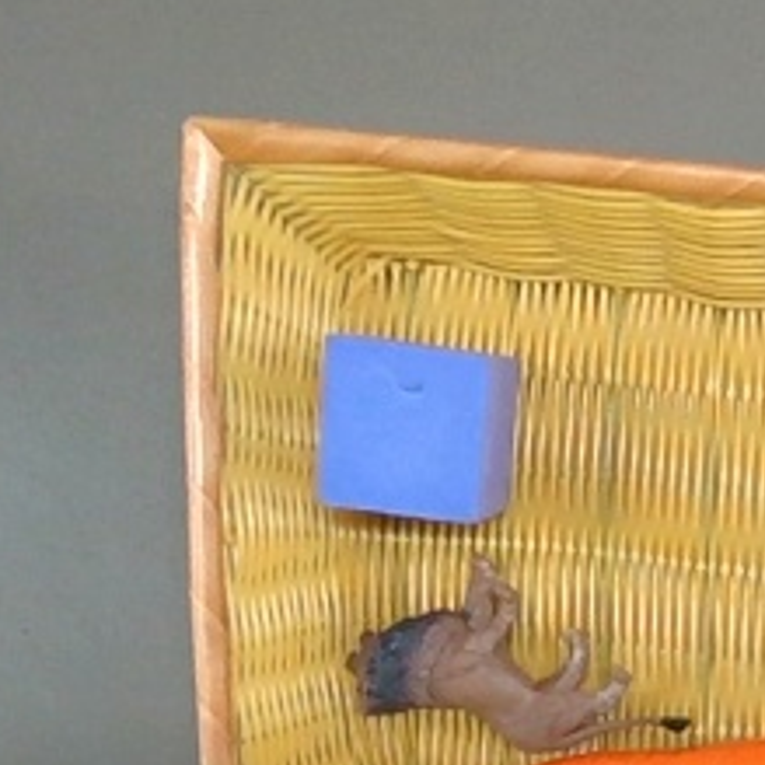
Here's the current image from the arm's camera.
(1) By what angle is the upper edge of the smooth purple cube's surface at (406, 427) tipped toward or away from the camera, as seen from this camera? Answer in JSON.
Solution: {"direction": "away", "degrees": 1}
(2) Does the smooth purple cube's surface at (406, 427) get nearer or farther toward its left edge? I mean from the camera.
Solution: farther
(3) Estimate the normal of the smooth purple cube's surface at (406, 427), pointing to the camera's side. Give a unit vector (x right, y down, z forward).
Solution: (-0.25, -0.05, -0.97)
